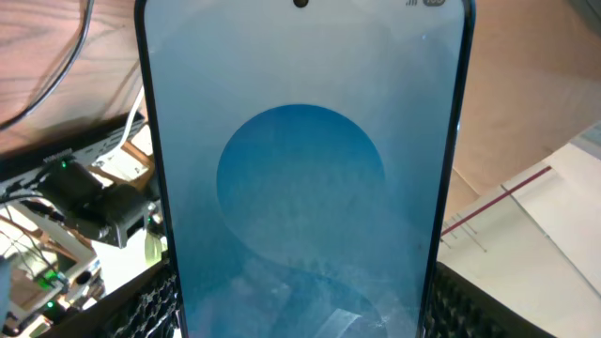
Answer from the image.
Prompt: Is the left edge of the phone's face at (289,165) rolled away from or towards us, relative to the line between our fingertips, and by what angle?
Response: 1° away from us

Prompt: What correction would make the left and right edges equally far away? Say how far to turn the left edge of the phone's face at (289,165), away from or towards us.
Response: turn it 4° towards us

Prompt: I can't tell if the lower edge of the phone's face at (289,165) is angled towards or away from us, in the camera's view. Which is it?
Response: away from us

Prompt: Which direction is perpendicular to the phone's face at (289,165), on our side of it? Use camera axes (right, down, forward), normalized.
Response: (-0.03, 0.30, -0.95)

